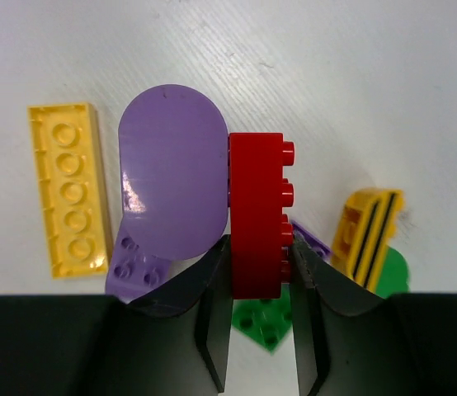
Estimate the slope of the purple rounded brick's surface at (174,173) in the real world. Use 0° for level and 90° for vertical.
7°

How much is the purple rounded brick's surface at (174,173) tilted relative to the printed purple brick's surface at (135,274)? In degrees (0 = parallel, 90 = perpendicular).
4°

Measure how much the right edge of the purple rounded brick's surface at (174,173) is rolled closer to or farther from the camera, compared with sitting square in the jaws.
farther from the camera by 3°

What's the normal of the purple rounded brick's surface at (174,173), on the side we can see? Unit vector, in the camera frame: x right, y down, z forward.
x=-0.07, y=0.18, z=-0.98

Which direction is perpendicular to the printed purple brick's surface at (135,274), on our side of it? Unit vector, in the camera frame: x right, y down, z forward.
x=-0.09, y=0.11, z=-0.99

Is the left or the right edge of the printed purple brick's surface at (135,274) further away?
the left edge

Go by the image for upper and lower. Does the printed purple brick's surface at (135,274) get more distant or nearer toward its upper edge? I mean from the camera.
nearer

